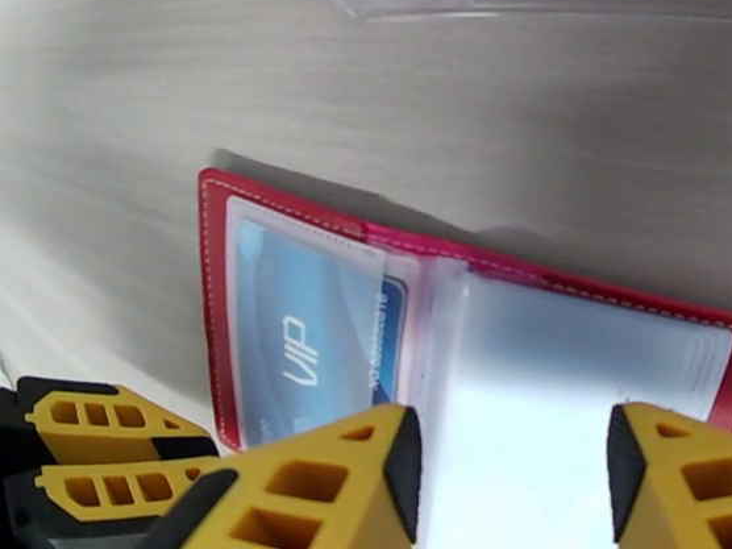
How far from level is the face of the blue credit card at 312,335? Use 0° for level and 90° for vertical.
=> 3 degrees
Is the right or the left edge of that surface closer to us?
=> Right
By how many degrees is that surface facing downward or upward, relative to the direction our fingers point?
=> Up by 21 degrees
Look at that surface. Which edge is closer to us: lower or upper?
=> Upper
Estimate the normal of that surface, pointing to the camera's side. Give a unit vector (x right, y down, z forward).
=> x=-0.53, y=0.30, z=-0.79
